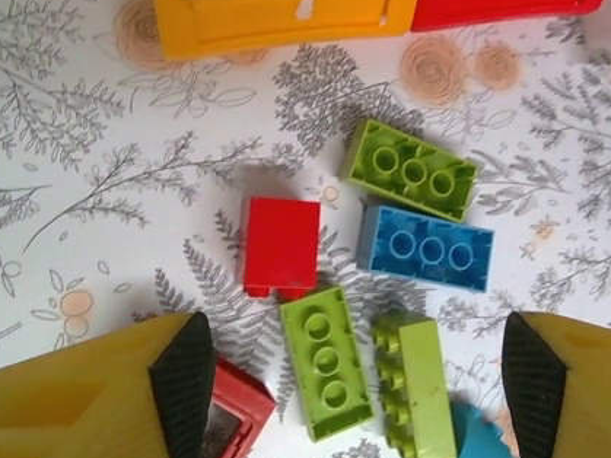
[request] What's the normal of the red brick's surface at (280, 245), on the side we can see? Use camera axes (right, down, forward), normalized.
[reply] (0.23, -0.01, -0.97)
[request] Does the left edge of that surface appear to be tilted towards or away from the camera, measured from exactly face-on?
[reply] Towards
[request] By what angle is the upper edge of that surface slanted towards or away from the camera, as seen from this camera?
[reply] Towards by 1°
